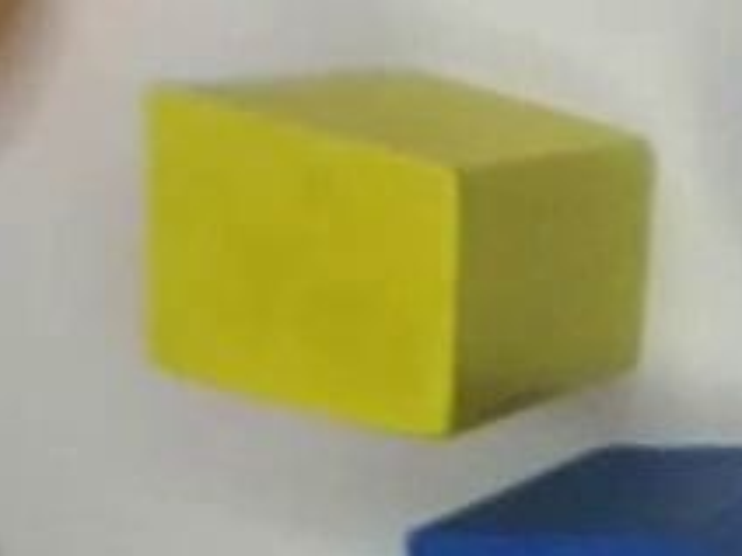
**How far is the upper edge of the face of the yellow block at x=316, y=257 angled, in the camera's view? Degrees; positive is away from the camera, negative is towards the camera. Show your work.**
Normal (right, down, forward): (-0.36, 0.13, -0.92)
Result: -8

